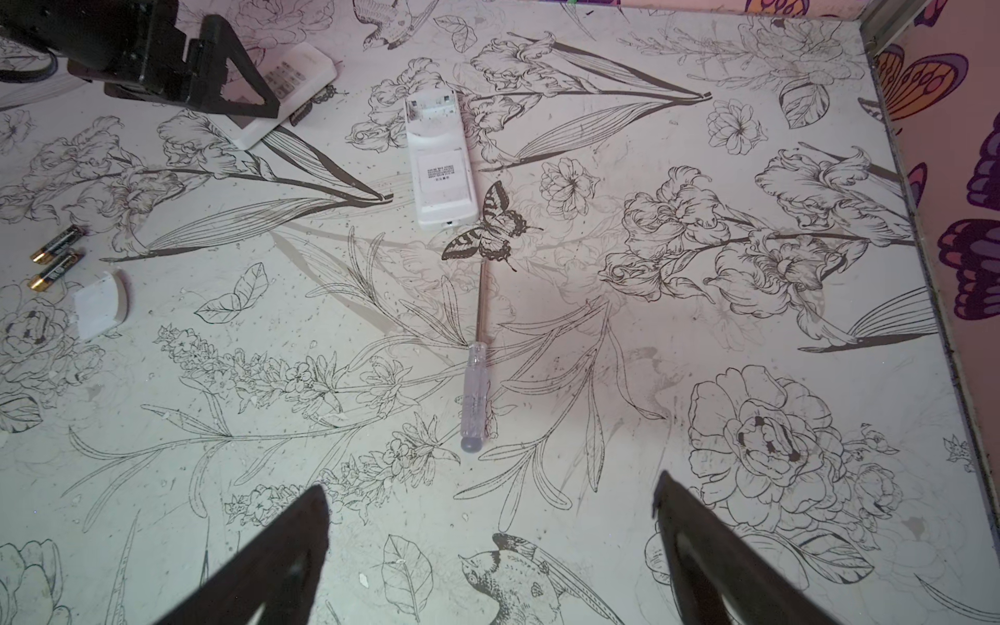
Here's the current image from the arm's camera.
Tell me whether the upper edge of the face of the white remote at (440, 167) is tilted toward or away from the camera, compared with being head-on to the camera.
Away from the camera.
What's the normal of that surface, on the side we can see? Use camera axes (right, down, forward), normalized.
(-0.03, -0.35, -0.94)
